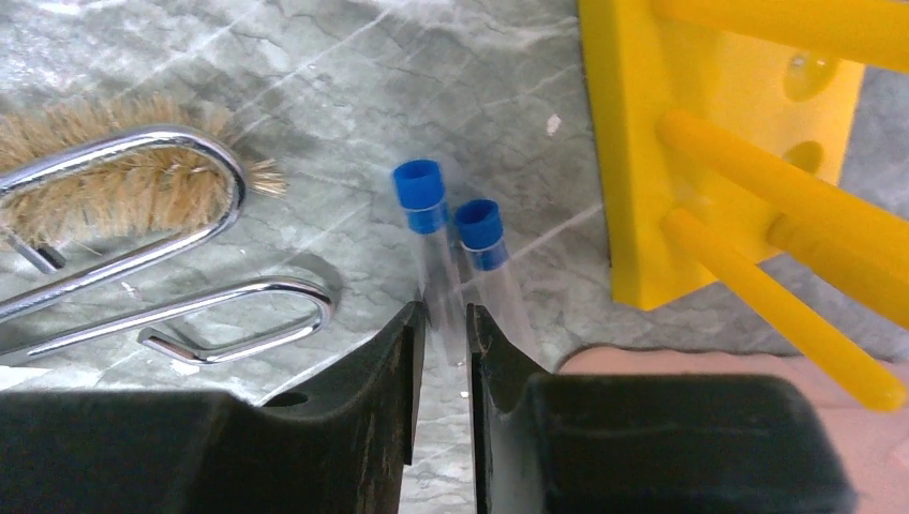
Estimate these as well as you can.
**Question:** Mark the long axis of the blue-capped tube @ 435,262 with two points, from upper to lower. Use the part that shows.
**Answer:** 415,160 and 455,365

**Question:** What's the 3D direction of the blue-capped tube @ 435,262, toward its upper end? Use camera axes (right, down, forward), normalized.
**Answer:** (-0.12, -0.77, -0.62)

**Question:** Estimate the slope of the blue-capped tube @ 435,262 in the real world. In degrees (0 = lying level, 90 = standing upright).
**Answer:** 3 degrees

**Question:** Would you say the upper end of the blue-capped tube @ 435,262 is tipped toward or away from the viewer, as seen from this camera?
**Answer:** toward

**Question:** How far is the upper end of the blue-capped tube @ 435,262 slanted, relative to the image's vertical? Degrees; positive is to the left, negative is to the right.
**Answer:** 11

